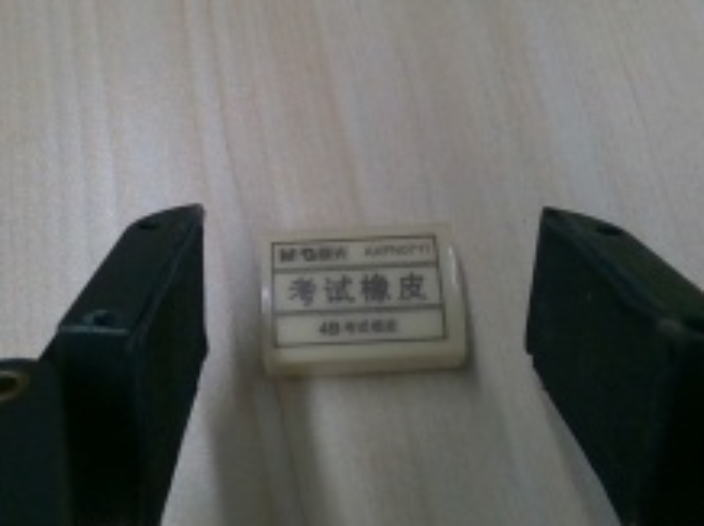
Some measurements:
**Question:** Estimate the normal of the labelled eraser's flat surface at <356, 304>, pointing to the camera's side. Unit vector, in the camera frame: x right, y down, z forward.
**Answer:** x=0.02, y=-0.25, z=-0.97

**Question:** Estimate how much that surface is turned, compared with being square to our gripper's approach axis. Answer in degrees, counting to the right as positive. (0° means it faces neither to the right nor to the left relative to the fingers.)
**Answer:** -5

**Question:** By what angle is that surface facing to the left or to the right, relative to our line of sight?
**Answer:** Right by 1 degree

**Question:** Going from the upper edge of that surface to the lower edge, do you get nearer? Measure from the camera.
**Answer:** Yes

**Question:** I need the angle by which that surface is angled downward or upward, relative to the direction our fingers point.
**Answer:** Up by 36 degrees

